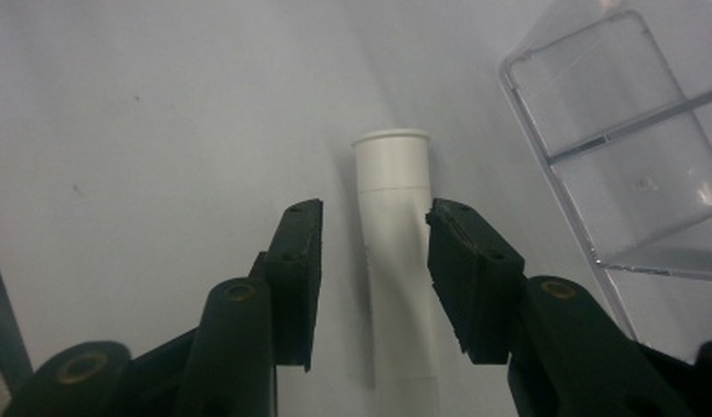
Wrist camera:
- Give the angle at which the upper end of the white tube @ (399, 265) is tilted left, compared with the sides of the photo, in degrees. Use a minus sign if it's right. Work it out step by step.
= Ends: upper (386, 131); lower (412, 416)
Result: 5
